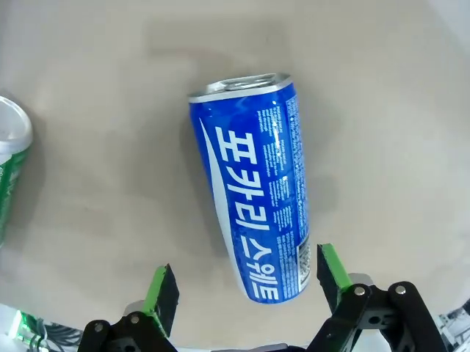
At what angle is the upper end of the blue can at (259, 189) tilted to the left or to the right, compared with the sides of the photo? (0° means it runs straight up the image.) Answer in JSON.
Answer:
{"direction": "left", "degrees": 12}
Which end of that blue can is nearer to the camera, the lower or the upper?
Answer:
upper
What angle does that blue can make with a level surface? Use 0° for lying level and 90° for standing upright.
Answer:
1°
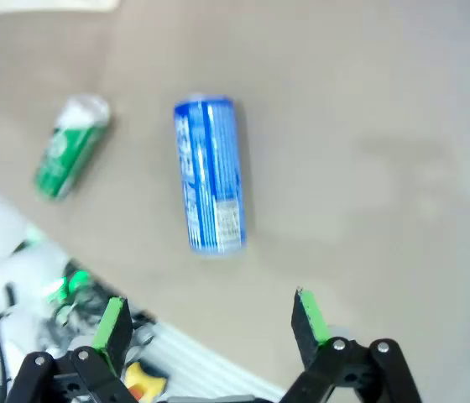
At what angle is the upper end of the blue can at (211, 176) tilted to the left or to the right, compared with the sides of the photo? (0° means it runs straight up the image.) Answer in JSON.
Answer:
{"direction": "left", "degrees": 5}
